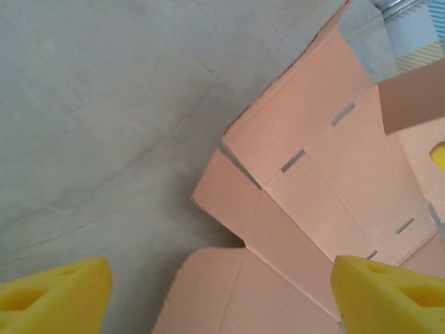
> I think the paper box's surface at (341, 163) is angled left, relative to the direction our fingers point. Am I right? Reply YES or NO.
NO
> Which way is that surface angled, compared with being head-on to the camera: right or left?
right
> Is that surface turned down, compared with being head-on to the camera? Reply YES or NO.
YES
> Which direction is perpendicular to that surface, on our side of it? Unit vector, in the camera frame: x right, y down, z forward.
x=0.30, y=0.39, z=-0.87
